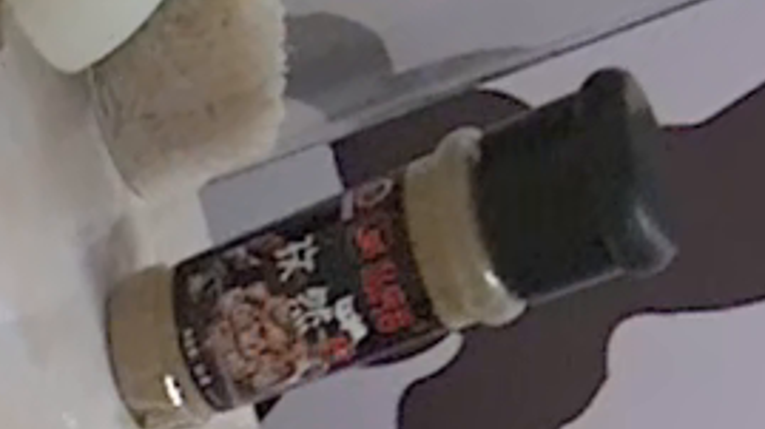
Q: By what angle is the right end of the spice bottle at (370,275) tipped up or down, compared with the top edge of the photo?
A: up by 22 degrees
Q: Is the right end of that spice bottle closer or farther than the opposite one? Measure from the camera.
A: closer
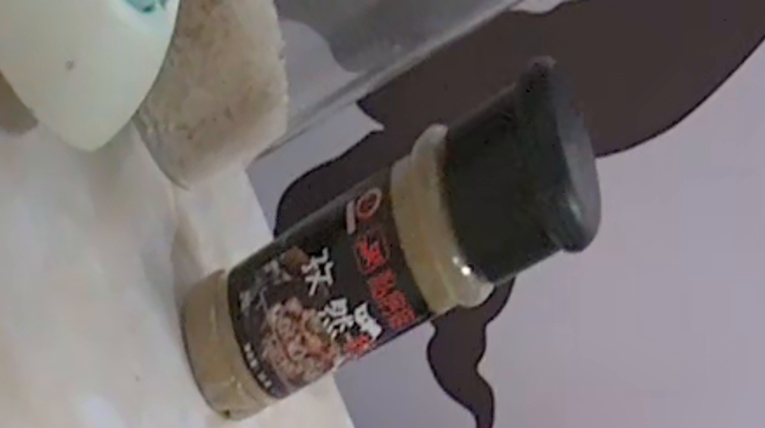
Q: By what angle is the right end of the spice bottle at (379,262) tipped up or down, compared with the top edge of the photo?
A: up by 30 degrees
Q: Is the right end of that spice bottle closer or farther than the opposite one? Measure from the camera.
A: closer
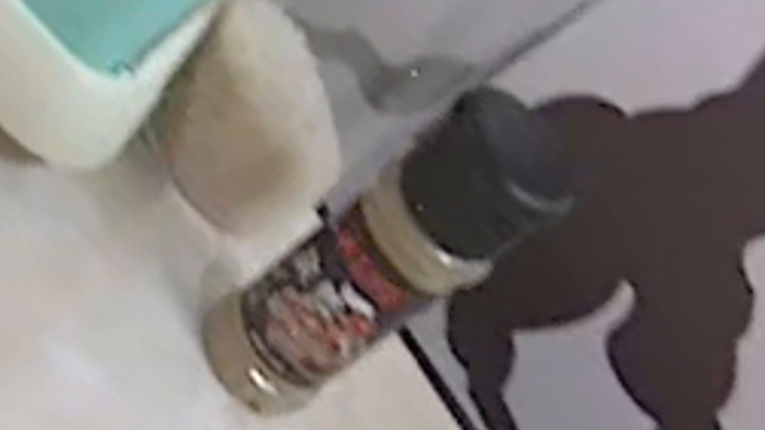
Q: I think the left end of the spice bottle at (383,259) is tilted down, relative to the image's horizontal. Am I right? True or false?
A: true
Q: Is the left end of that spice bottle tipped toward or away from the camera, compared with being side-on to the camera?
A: away from the camera
